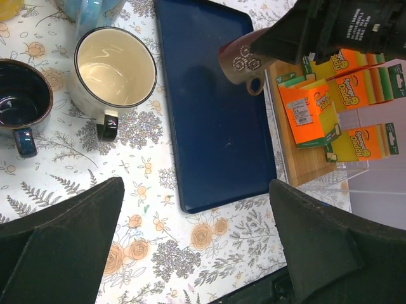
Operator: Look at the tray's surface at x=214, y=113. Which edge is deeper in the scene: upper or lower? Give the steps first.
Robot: Normal (right, down, forward): [0.55, -0.10, -0.83]
Result: the upper edge
